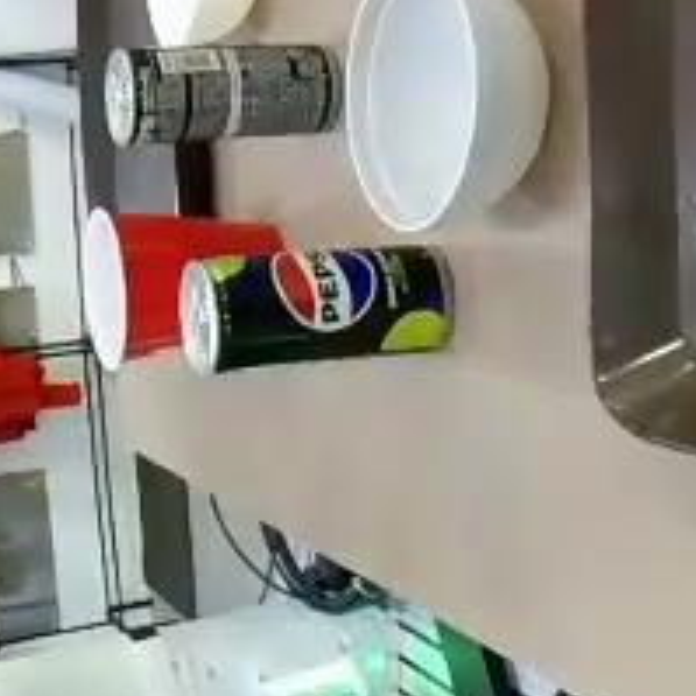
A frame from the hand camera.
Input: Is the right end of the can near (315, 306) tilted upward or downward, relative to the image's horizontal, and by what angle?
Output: up by 6 degrees
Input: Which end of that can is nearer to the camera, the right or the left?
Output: left
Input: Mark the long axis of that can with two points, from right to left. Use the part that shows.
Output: (451, 293) and (180, 323)
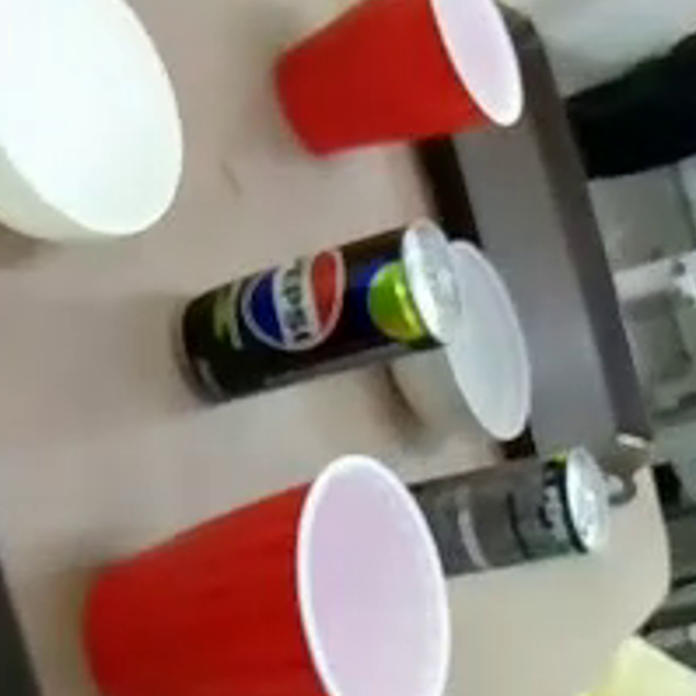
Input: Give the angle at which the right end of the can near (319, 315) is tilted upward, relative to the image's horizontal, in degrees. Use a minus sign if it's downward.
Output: 16
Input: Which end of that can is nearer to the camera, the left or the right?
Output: right
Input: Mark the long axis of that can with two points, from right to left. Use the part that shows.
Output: (457, 277) and (182, 354)
